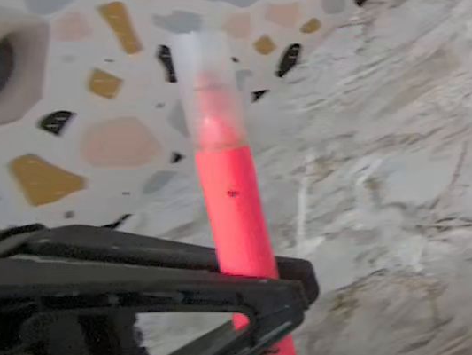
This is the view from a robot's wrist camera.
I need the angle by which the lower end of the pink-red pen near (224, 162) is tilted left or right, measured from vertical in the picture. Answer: Right by 13°.
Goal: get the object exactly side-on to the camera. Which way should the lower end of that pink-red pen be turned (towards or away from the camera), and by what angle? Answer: Turn it towards the camera by 5°.
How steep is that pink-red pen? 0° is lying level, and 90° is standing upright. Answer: 55°.
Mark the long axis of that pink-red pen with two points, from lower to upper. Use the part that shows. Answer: (251, 286) and (195, 33)
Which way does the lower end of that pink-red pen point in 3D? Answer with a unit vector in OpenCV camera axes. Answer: (0.20, 0.97, 0.11)
